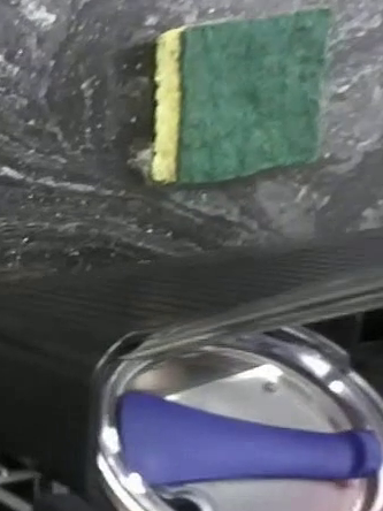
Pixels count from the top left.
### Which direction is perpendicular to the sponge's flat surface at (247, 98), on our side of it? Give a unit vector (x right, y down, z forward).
(0.70, 0.08, -0.71)

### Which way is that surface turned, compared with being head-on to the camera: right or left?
right

